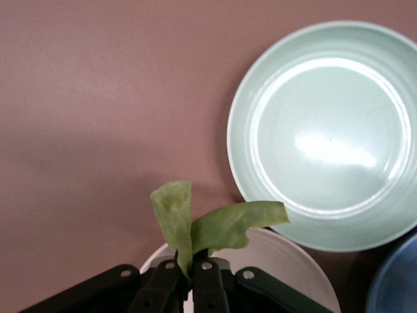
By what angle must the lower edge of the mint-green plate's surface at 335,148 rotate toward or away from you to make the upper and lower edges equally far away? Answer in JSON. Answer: {"turn": "none", "degrees": 0}
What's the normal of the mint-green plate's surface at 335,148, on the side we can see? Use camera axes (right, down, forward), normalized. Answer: [-0.03, 0.02, -1.00]
